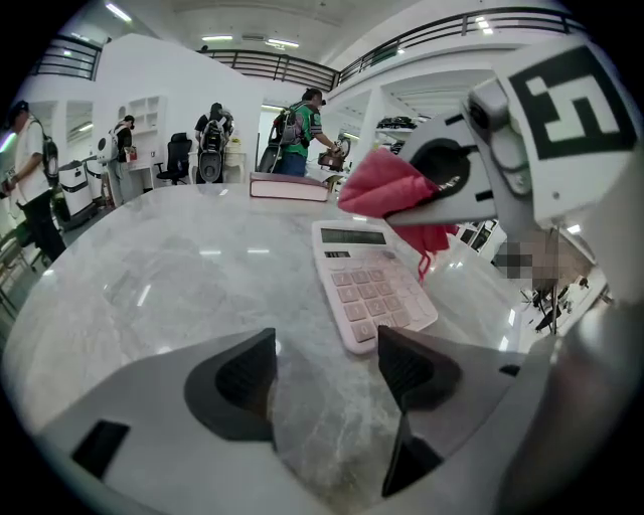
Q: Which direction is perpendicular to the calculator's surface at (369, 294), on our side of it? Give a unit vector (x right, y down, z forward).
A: (0.21, -0.70, -0.68)
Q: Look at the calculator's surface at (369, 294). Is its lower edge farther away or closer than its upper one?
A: Closer
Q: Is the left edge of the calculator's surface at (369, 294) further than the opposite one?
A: No
